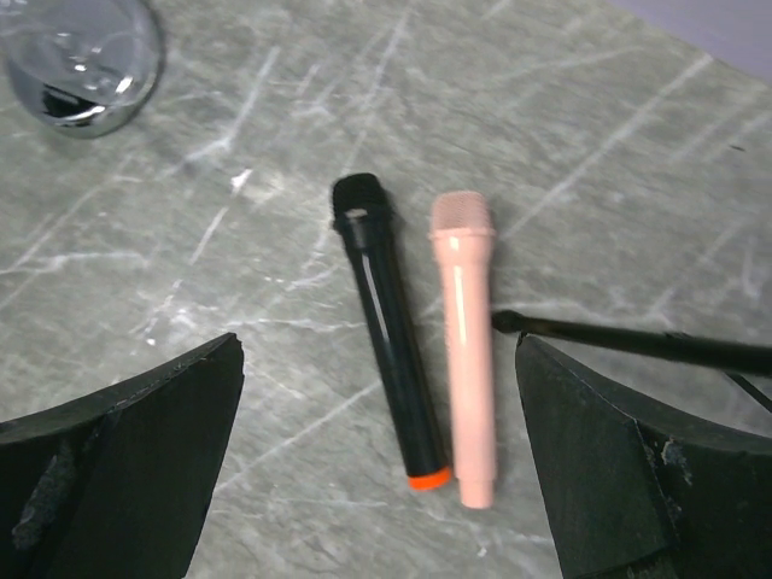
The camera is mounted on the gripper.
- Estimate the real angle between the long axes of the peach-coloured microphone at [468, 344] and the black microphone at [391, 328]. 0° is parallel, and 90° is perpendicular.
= 12 deg
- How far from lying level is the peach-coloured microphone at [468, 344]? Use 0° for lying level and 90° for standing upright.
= 5 deg
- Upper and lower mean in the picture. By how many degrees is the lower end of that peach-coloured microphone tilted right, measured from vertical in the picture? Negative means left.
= 3
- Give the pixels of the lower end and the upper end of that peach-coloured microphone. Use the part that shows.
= [475, 508] and [461, 191]
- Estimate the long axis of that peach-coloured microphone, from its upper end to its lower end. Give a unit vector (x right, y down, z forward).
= (0.05, 1.00, 0.03)
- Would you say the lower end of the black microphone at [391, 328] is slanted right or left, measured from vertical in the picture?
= Right
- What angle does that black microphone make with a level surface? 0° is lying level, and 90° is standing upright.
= 4 deg
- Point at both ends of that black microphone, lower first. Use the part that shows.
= [433, 488] and [351, 175]
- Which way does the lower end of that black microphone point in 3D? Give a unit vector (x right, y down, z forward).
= (0.25, 0.97, -0.02)
